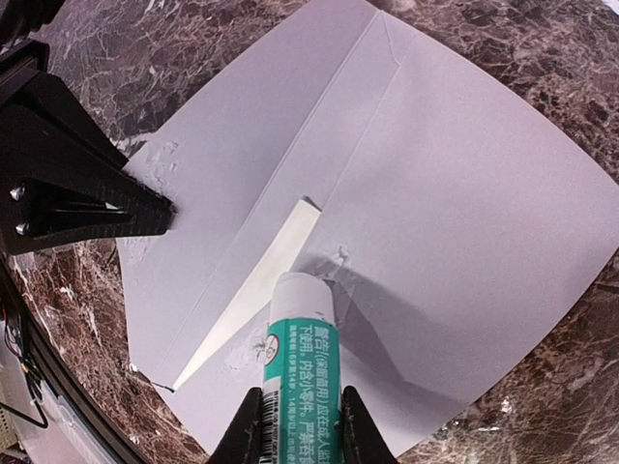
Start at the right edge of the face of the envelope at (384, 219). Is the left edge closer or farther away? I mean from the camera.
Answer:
Farther away.
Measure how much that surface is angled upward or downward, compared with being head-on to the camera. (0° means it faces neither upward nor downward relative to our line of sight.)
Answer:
Down by 1°.
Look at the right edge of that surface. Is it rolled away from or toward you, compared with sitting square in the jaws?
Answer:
Toward.
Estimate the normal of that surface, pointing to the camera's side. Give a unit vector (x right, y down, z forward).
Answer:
x=-0.41, y=0.05, z=-0.91
